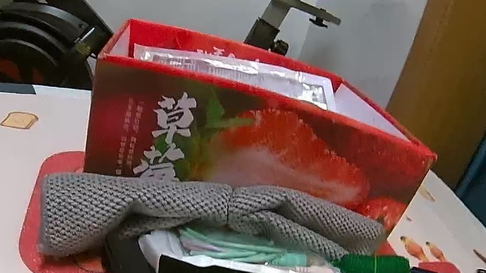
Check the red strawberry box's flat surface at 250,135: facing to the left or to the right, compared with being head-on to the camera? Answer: right
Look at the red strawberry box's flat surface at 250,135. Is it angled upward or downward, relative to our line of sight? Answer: down
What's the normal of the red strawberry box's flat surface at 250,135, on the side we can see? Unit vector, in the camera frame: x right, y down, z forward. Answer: (0.17, 0.42, -0.89)
